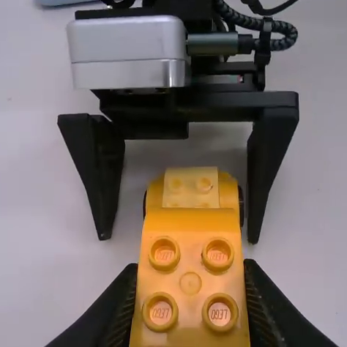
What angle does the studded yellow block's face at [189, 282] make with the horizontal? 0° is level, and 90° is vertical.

5 degrees

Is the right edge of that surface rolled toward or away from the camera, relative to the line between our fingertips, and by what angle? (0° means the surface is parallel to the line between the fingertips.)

Away from the camera by 1 degree

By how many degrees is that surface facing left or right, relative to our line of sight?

0 degrees

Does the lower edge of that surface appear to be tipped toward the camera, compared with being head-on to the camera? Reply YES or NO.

YES

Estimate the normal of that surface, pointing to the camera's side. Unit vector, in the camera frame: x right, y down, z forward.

[-0.04, -0.58, -0.81]

